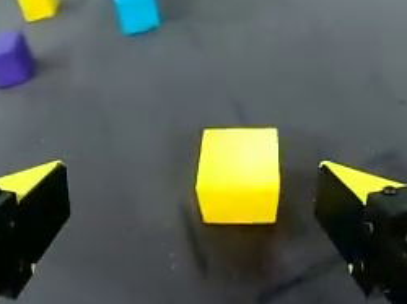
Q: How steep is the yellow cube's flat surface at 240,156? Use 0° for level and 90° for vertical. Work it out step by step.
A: Normal (right, down, forward): [-0.13, -0.61, -0.78]
Up: [-0.13, -0.60, -0.79]
Result: 1°
